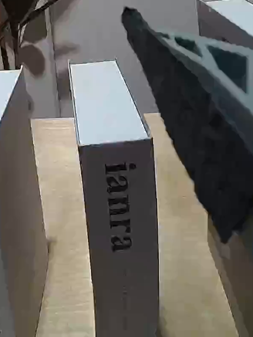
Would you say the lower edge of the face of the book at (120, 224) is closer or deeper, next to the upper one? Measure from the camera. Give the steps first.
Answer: Normal (right, down, forward): (0.15, 0.52, -0.84)
Result: Deeper
